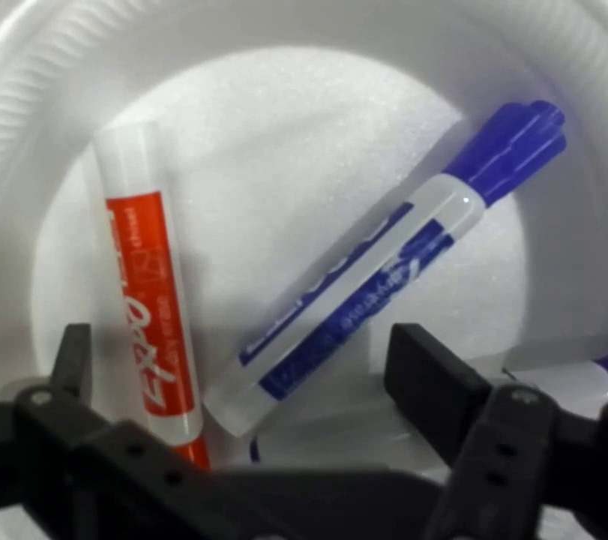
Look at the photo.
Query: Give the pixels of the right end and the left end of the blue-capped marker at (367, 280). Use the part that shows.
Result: (555, 105) and (216, 420)
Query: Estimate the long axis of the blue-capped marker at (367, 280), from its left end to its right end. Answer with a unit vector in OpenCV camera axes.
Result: x=0.70, y=-0.71, z=0.02
